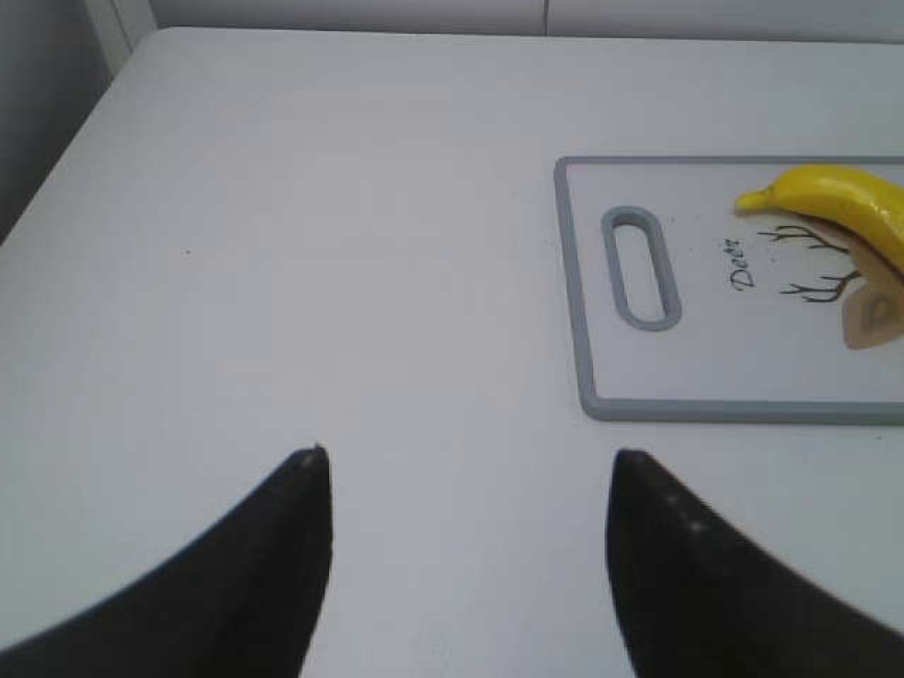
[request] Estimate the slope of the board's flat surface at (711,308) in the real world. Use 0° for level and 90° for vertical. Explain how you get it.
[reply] Normal (right, down, forward): [-0.02, -0.61, -0.79]
Up: [-0.02, -0.61, -0.79]
Result: 0 degrees
